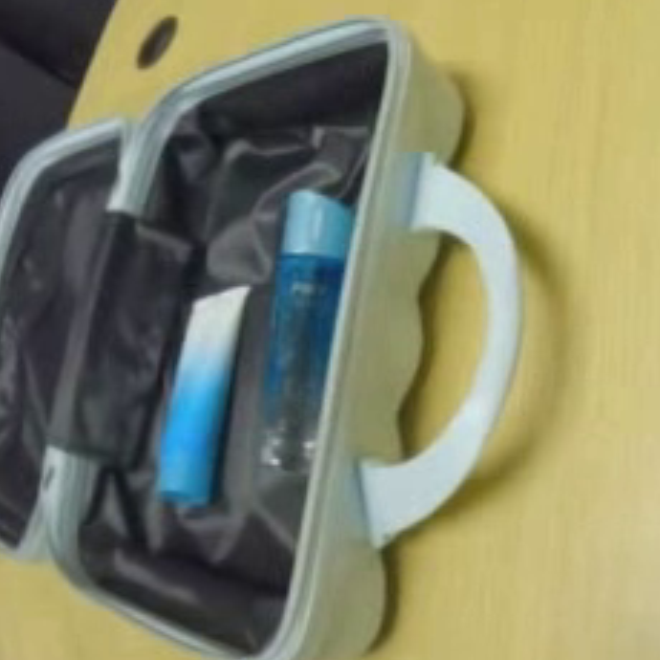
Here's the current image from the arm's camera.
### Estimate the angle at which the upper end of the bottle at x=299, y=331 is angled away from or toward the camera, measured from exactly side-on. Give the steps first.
Ends: upper x=321, y=191; lower x=283, y=471
Axis, lower to upper (right, down, forward): [0.12, -0.99, 0.06]
Result: 3° away

